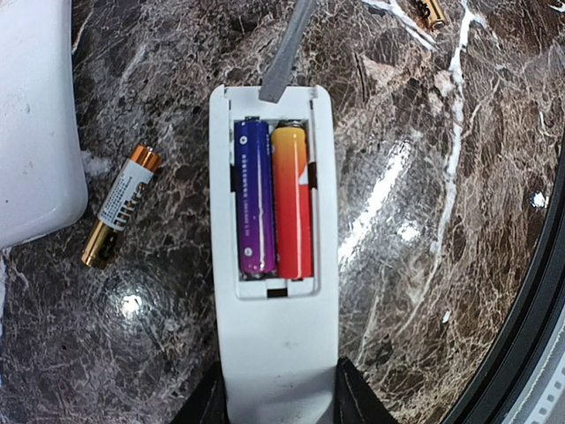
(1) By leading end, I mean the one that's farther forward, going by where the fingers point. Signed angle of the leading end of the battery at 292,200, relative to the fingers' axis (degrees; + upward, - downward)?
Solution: 66
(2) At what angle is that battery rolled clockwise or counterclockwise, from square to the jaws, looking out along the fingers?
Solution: 3° counterclockwise.
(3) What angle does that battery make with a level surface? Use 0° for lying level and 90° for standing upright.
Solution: 1°.
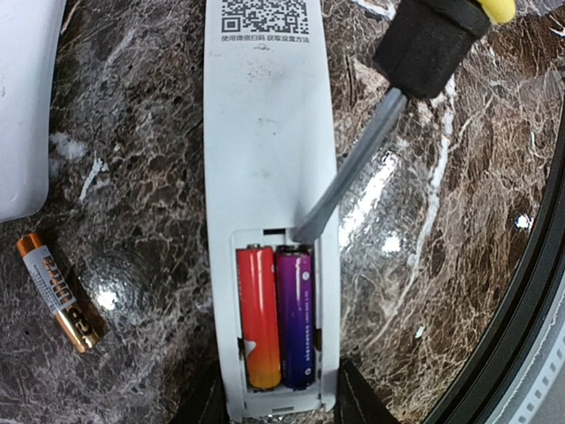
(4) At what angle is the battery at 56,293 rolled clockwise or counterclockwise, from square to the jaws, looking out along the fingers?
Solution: 31° counterclockwise.
